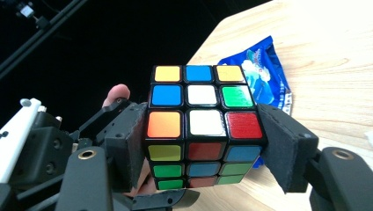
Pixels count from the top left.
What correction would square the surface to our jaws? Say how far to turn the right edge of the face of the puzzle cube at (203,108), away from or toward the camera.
turn it toward the camera by 2°
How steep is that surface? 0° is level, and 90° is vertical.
42°
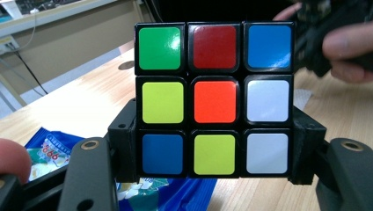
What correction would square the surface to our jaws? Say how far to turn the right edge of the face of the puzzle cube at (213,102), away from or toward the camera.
turn it away from the camera by 3°
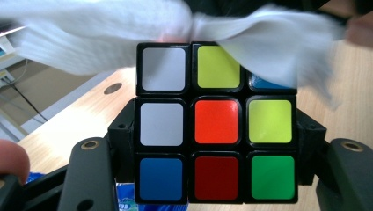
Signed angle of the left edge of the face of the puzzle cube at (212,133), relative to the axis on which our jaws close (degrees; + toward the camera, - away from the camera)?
-3
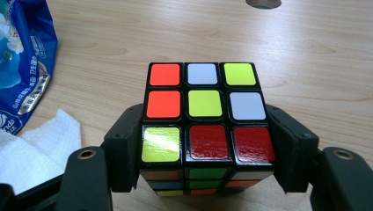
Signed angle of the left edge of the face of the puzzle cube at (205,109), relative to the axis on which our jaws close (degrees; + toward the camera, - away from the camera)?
2
